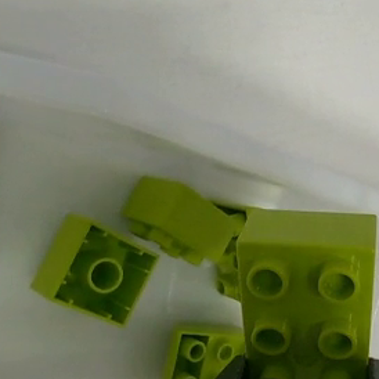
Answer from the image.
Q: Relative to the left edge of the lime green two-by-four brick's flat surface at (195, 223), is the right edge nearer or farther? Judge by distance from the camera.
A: farther
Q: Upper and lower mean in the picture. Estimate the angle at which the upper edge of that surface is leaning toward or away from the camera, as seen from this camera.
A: toward the camera by 7°
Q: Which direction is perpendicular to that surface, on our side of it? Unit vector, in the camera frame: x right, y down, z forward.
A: x=0.48, y=0.06, z=-0.88
